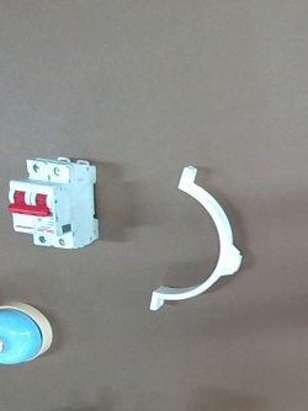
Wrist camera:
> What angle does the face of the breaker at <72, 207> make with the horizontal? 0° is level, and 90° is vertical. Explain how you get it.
Normal (right, down, forward): x=0.89, y=0.11, z=-0.45
Up: x=-0.42, y=0.15, z=-0.90
Result: 87°.
